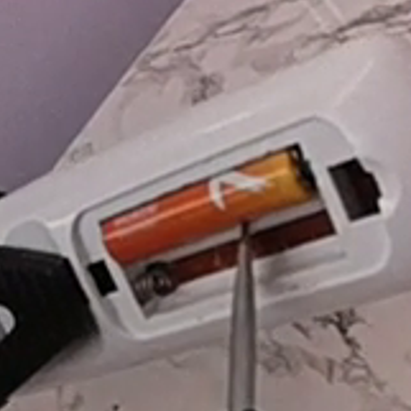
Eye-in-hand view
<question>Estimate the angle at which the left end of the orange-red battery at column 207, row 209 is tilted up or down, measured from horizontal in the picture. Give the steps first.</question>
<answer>Ends: left column 106, row 248; right column 308, row 172
Result: 21 degrees down</answer>
